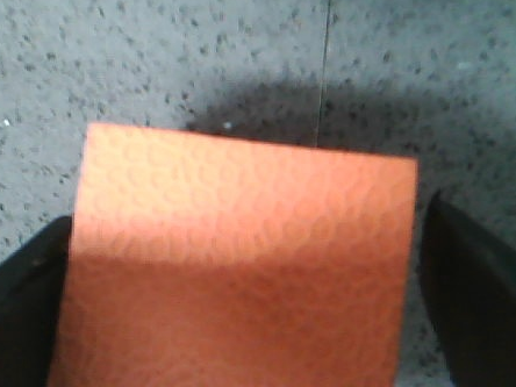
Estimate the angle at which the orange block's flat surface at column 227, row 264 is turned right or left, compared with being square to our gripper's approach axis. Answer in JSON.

{"direction": "left", "degrees": 2}

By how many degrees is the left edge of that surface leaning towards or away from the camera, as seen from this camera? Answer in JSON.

{"direction": "away", "degrees": 4}

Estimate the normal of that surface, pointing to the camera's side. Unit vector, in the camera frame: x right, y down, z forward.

[-0.02, -0.04, -1.00]

